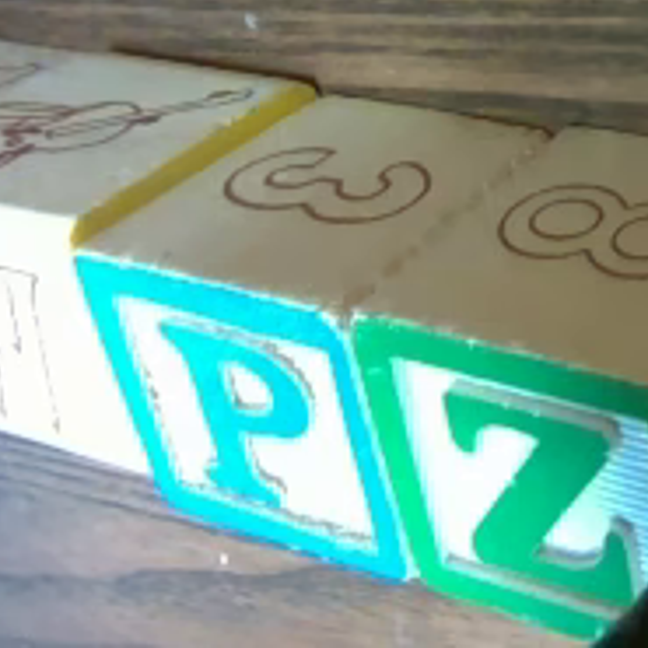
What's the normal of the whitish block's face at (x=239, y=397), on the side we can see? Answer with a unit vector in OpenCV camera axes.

x=-0.64, y=0.54, z=-0.55

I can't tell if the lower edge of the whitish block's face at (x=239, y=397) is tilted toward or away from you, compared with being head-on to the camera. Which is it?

away

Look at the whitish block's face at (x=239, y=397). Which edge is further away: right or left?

left

